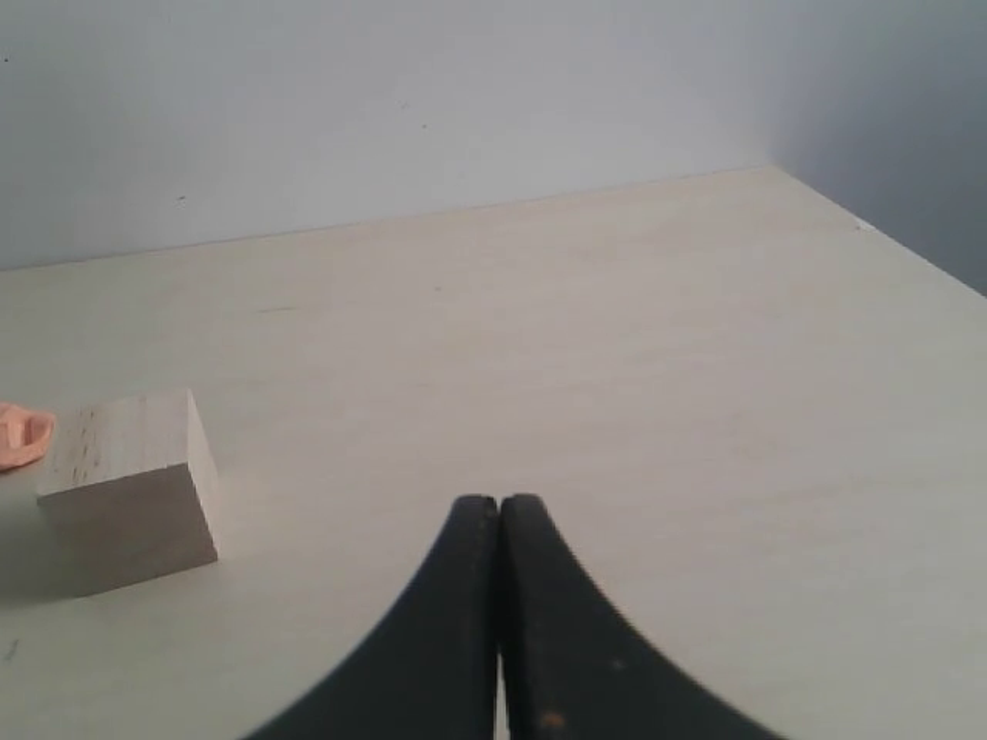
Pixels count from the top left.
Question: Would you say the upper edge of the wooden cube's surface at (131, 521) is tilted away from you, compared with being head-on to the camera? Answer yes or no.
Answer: No.

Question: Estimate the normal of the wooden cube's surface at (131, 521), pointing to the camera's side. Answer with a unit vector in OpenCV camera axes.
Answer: (0.29, 0.54, -0.79)

